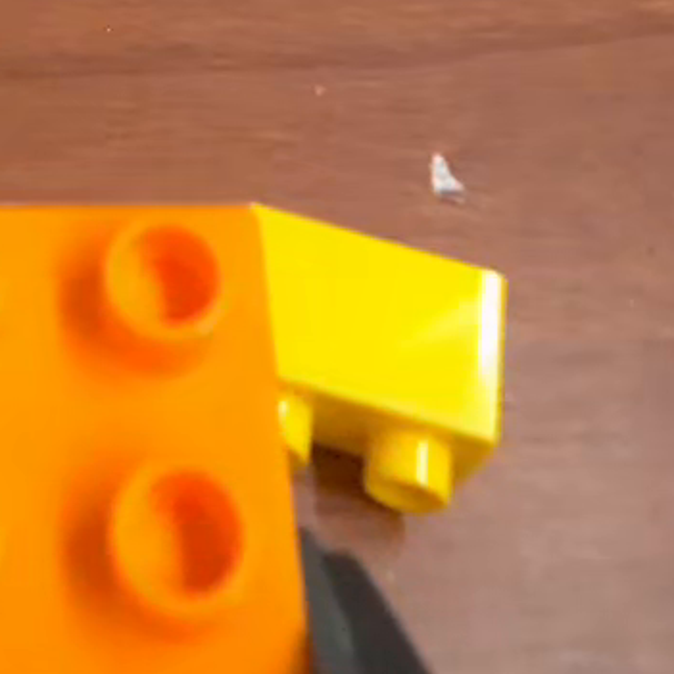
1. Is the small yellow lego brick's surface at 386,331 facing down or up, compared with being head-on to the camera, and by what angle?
18° up.
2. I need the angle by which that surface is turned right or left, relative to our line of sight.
26° right.
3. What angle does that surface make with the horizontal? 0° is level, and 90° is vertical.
10°.
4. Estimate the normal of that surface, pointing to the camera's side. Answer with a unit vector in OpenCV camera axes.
(0.39, -0.27, -0.88)
